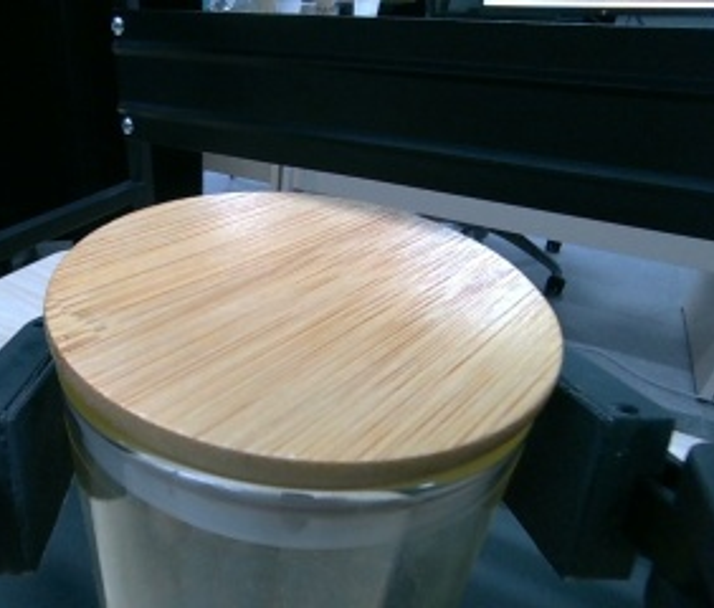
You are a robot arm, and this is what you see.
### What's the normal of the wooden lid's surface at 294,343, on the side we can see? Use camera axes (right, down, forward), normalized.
[0.16, -0.82, -0.54]

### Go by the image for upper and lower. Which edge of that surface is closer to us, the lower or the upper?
the lower edge

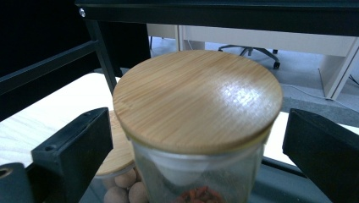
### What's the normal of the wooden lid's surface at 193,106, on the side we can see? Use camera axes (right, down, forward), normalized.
[-0.05, -0.77, -0.63]

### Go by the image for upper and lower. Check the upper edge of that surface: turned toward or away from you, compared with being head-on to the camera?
away from me

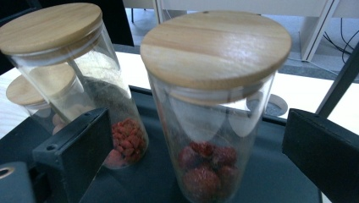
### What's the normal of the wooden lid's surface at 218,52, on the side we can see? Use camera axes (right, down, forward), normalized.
[-0.10, -0.69, -0.71]

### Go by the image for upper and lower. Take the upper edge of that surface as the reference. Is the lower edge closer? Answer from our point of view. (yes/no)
yes

